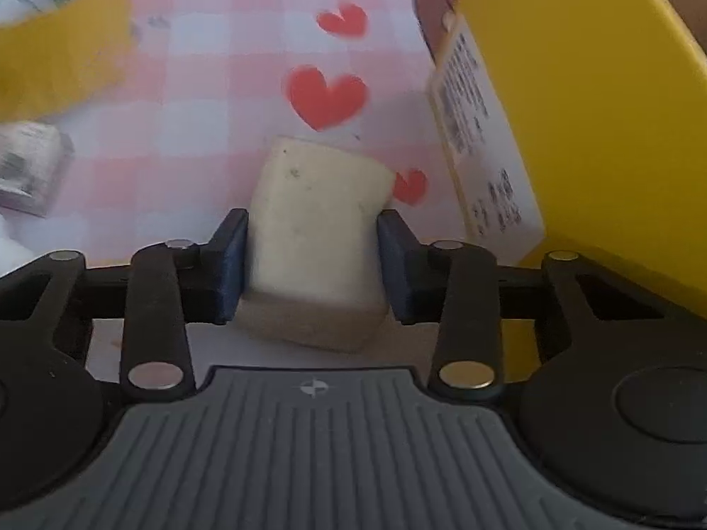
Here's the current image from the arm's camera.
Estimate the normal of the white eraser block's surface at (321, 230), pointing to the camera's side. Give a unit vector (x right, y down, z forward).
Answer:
[0.23, -0.40, -0.89]
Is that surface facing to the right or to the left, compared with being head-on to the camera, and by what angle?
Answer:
right by 11 degrees
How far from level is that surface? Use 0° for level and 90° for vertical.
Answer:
5 degrees
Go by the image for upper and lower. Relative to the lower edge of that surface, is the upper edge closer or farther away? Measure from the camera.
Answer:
farther away
